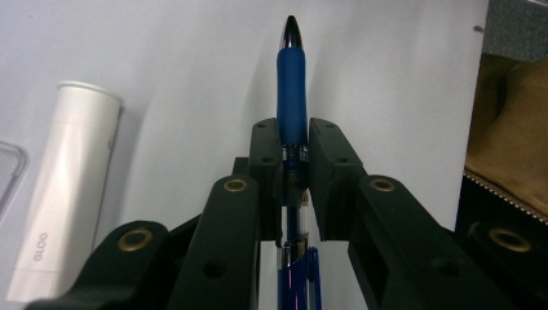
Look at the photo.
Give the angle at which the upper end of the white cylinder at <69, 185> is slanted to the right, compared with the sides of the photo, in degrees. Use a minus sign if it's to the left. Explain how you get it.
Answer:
Ends: upper <91, 85>; lower <44, 299>
Result: 12
